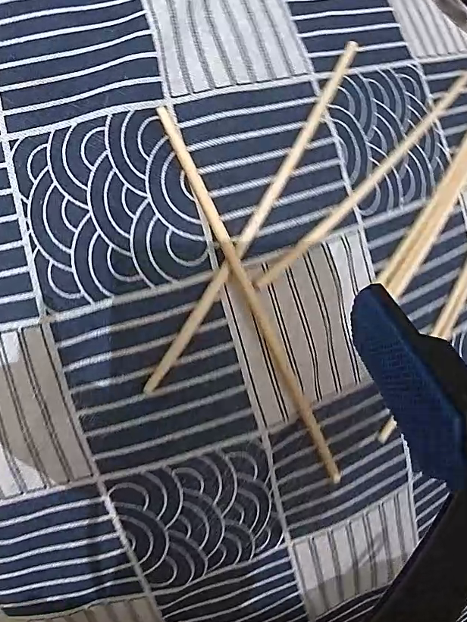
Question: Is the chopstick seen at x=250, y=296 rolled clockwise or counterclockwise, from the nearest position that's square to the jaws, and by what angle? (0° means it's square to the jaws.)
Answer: Counterclockwise by 28°.

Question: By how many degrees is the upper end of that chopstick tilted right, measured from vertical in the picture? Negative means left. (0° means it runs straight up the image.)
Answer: -25

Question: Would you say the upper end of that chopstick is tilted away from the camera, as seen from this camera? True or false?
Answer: False.

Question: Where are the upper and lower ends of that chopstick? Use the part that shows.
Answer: x=159, y=106 and x=337, y=483

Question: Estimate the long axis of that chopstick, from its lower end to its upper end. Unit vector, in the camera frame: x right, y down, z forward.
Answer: (-0.42, -0.87, -0.26)

